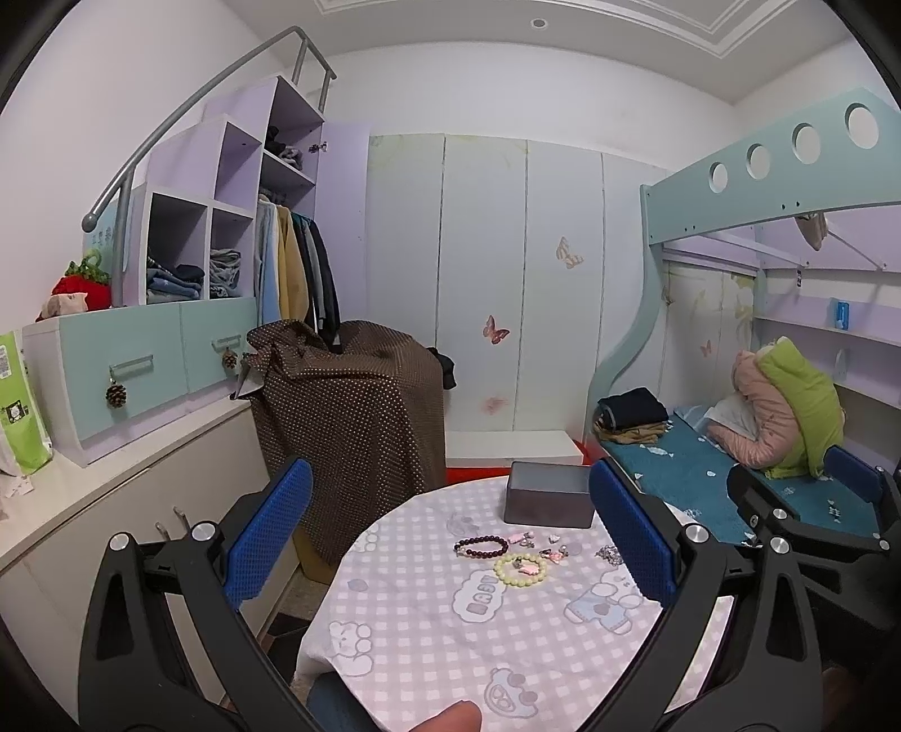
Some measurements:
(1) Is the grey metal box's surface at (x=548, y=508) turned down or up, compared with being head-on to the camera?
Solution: Down.
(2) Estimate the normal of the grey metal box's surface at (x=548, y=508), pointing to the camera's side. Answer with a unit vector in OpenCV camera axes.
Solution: x=-0.26, y=0.19, z=-0.95
